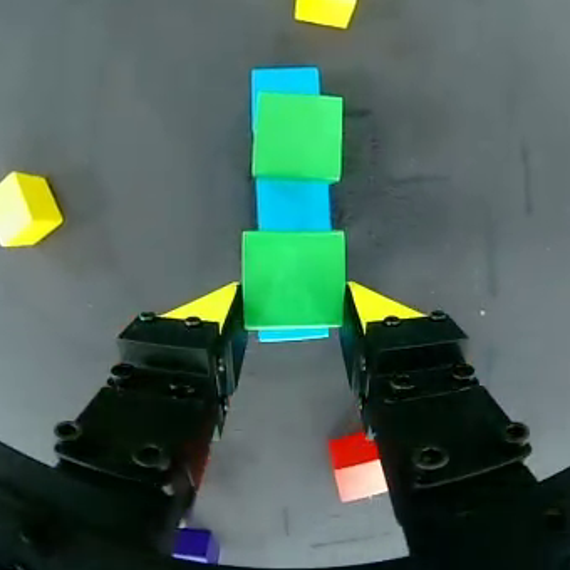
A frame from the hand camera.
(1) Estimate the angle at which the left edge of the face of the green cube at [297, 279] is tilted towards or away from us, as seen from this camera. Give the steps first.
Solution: Normal (right, down, forward): [0.02, 0.10, -0.99]
Result: towards us by 3 degrees
